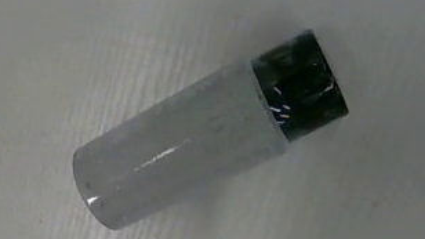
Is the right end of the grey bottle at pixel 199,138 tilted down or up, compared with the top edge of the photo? up
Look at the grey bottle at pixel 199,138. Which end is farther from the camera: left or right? the left end
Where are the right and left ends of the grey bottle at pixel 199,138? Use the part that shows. 332,70 and 81,197
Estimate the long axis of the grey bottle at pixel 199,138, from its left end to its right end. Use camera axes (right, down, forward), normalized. x=0.88, y=-0.44, z=-0.16
